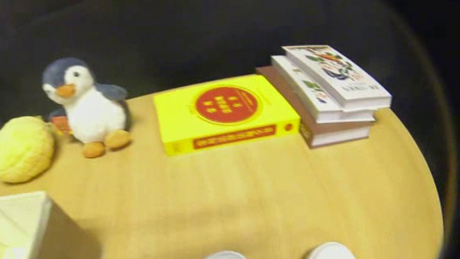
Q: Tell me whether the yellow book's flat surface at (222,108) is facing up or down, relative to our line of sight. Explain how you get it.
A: Normal (right, down, forward): [-0.04, -0.76, -0.65]
Result: up
